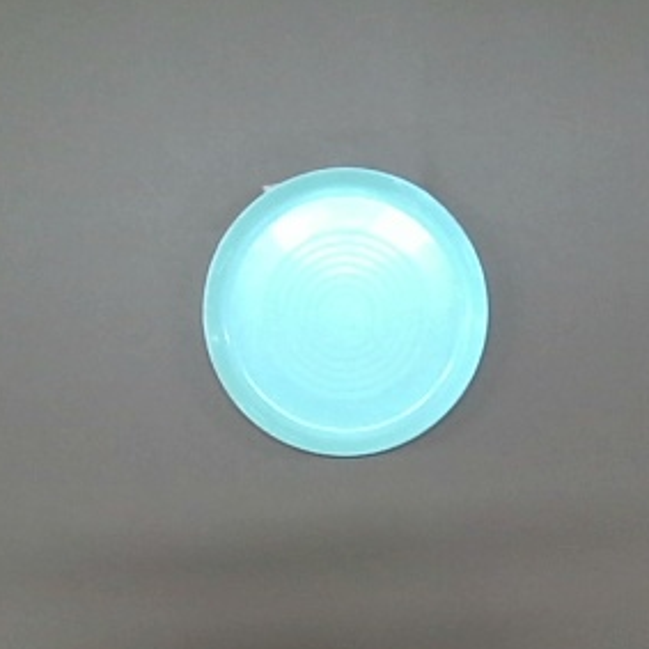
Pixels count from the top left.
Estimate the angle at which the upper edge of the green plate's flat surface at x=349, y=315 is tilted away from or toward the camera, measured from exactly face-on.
2 degrees away
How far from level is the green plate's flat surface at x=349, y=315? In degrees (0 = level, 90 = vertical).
0 degrees
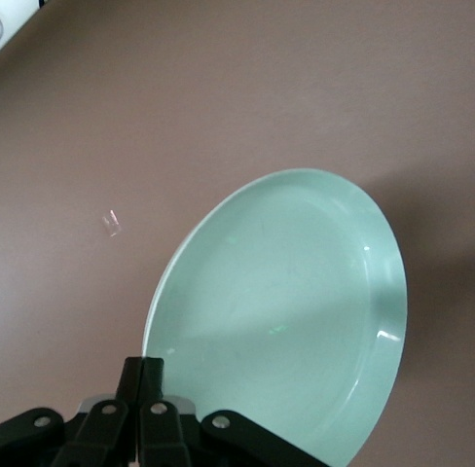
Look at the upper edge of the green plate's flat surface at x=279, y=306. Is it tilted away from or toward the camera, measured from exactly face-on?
toward
